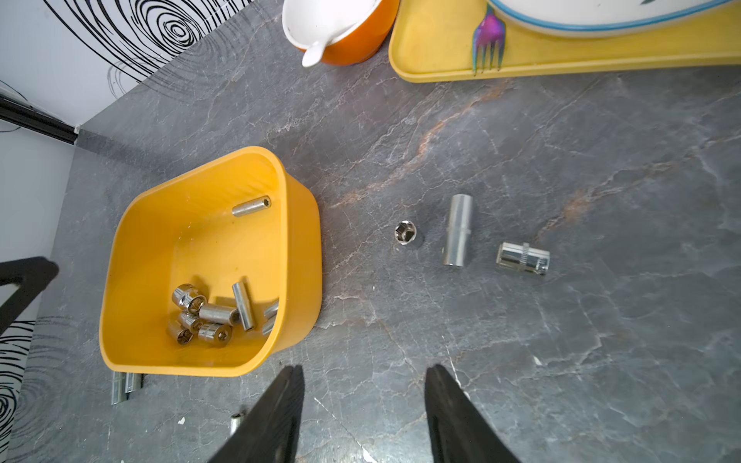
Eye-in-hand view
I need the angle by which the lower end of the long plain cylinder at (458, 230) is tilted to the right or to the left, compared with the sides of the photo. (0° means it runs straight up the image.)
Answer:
left by 8 degrees
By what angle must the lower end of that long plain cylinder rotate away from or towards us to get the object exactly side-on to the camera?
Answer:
turn it away from us by 9 degrees
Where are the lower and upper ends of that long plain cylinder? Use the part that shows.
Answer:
(453, 266) and (464, 194)
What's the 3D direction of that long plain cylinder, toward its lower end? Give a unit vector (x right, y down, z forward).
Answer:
[-0.18, 0.98, -0.10]
